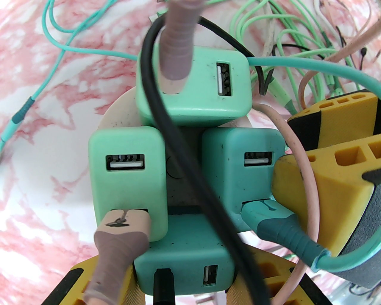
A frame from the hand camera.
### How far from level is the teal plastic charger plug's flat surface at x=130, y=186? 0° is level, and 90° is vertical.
4 degrees.

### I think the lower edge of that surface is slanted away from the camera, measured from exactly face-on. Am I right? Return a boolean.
True

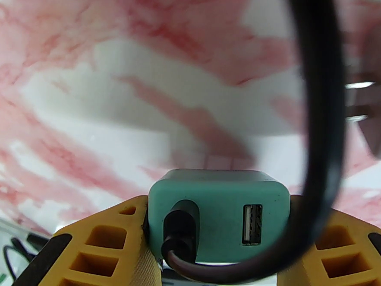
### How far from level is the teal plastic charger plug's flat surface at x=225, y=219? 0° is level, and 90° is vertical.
34 degrees.

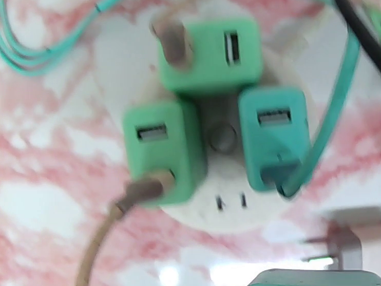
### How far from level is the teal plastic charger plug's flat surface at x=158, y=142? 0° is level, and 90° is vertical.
2 degrees.

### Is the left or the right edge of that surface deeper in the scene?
Left.

